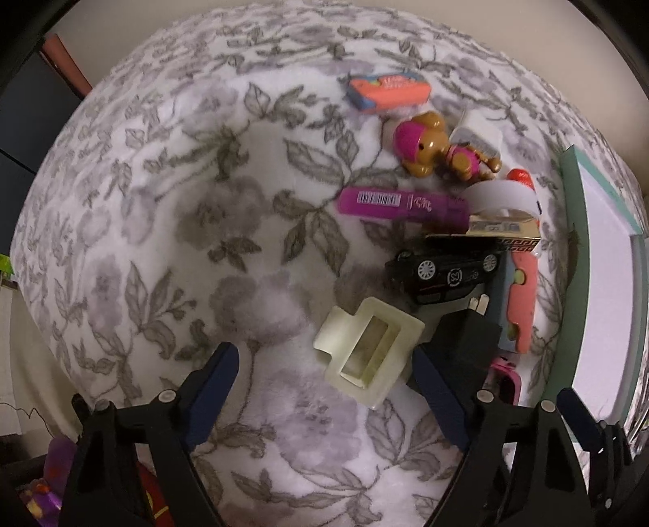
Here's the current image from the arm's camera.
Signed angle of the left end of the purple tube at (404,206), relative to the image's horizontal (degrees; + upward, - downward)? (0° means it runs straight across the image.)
8
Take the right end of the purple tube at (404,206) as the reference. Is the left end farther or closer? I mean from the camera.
farther
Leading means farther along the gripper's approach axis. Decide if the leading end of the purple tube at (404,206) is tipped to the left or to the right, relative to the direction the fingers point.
to the left
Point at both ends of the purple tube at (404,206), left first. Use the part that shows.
(337,199) and (470,217)
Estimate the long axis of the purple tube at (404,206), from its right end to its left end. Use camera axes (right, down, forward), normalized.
[-0.90, -0.17, 0.41]
